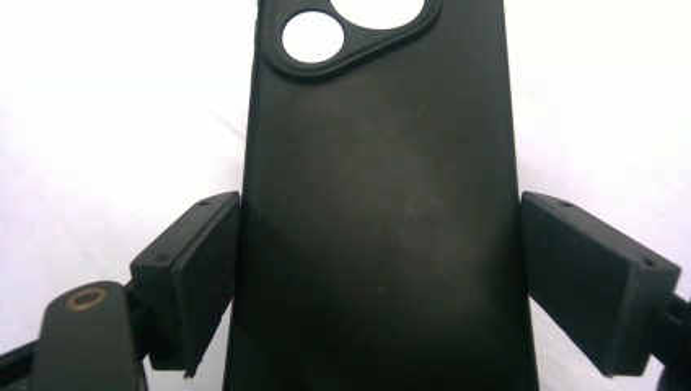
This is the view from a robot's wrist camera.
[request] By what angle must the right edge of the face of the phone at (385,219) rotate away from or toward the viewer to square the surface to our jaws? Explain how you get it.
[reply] Normal (right, down, forward): [0.01, -0.25, -0.97]
Line between the fingertips: [1.00, 0.01, 0.01]
Result: 0 deg
